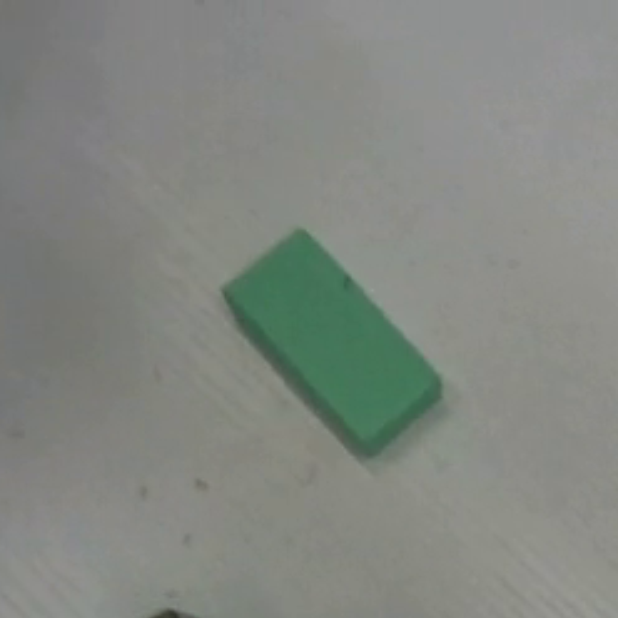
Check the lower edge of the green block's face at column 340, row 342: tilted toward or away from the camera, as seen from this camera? toward
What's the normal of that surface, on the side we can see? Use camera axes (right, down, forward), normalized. (-0.11, -0.38, -0.92)
